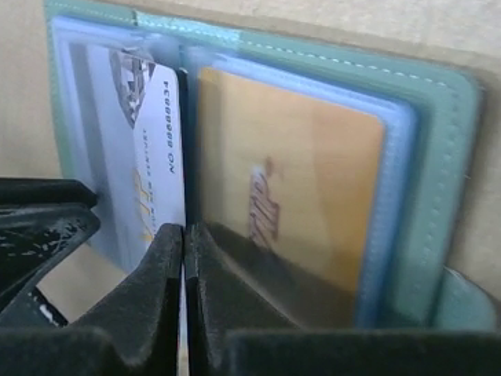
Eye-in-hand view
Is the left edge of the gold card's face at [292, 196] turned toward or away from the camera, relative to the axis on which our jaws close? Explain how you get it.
Normal (right, down, forward): x=-0.71, y=0.29, z=-0.64
Line between the fingertips: x=0.99, y=-0.01, z=0.11
Result: Away.
